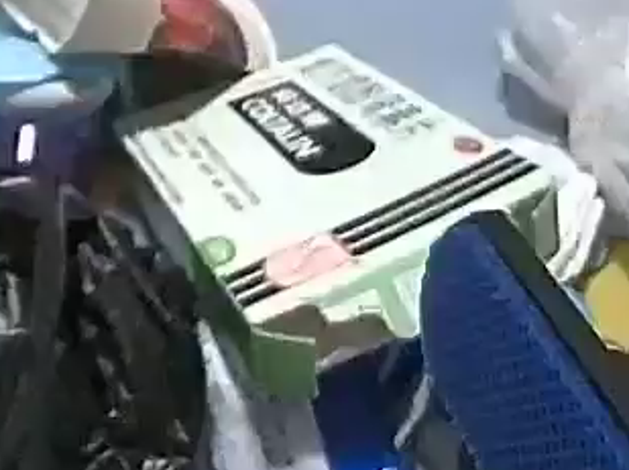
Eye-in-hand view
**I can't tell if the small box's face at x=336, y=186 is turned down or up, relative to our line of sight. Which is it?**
Up

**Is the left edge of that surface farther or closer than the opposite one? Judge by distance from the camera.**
Farther

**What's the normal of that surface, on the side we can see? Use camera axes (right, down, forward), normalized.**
(-0.22, -0.85, -0.48)

